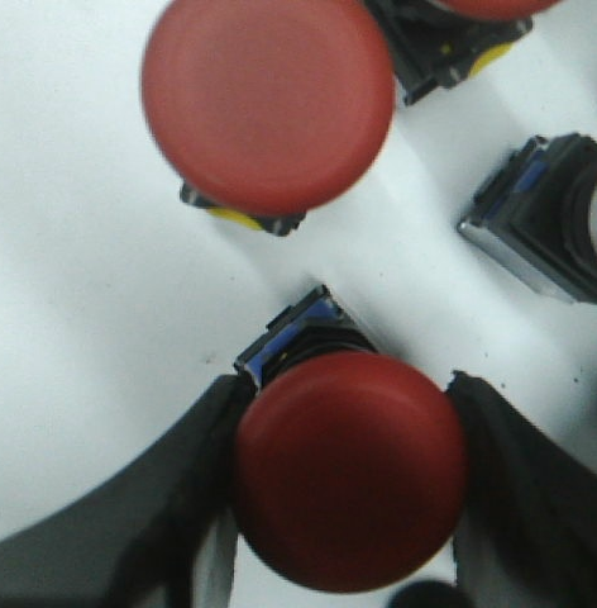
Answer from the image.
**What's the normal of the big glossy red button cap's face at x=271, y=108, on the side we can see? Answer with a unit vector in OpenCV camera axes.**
x=0.05, y=0.12, z=-0.99

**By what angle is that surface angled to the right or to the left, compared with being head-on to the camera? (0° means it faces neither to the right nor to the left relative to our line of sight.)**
0 deg.

